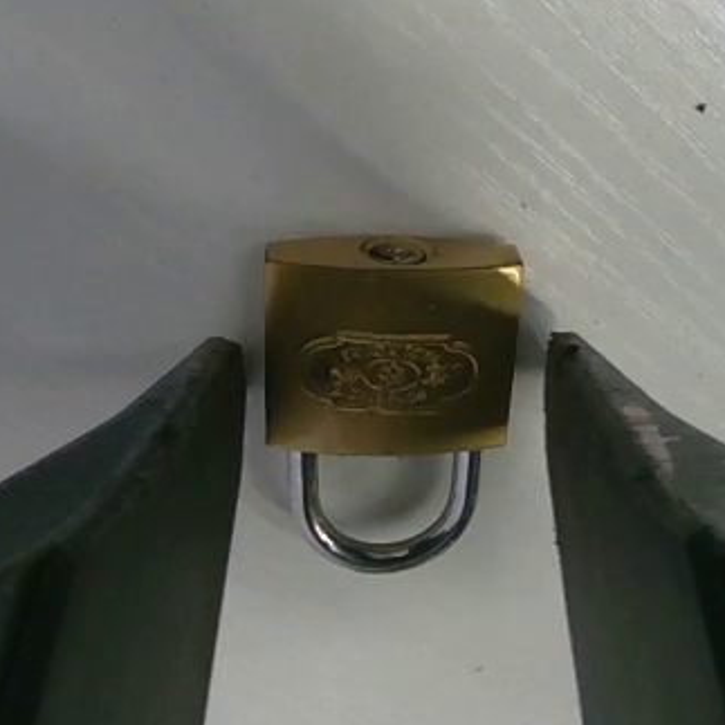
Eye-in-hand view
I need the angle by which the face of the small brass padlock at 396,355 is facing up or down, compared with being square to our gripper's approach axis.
33 deg up

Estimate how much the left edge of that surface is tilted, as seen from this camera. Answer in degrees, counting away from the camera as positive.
-2

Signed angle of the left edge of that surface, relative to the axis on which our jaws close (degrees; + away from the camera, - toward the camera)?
-2

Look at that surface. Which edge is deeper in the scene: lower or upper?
the lower edge

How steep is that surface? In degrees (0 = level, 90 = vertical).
4 deg

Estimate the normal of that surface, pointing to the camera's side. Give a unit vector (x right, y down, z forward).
[0.00, 0.43, -0.90]

